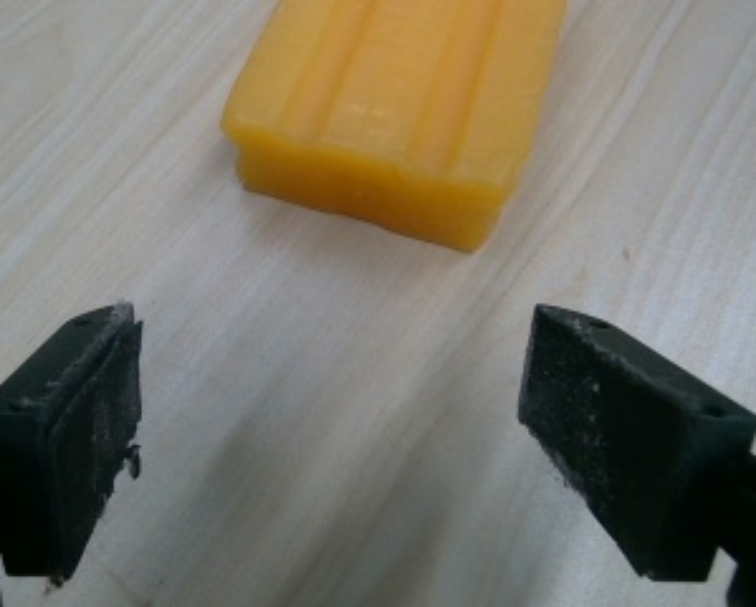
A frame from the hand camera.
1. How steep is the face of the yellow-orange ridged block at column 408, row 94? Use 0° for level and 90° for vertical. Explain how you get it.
Normal (right, down, forward): (0.08, -0.34, -0.94)
Up: (0.07, -0.38, -0.92)
Result: 2 degrees.
